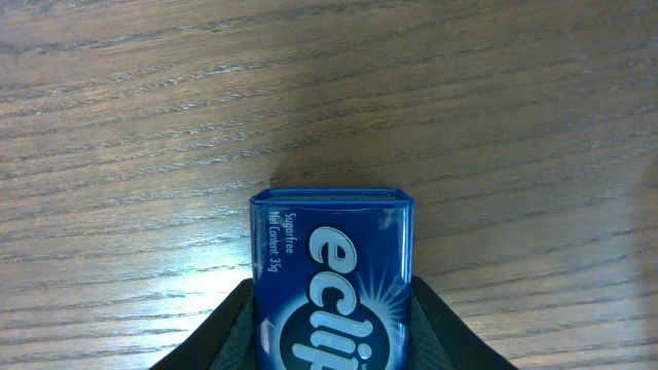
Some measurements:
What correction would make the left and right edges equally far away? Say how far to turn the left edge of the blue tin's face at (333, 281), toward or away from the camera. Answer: turn it toward the camera by 2 deg
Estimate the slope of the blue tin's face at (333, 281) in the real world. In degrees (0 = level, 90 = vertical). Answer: 5 deg
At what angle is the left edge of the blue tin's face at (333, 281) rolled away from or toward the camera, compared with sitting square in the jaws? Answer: away from the camera by 3 deg
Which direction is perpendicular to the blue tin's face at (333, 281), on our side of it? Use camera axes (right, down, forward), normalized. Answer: x=-0.04, y=0.06, z=-1.00
